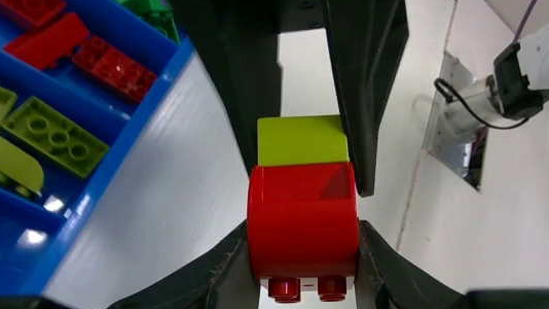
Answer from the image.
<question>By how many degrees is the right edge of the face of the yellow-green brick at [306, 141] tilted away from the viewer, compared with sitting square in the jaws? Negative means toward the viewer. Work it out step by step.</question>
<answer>Normal (right, down, forward): [-0.06, -0.52, -0.85]
Line between the fingertips: [0.99, -0.01, -0.12]
Result: 3</answer>
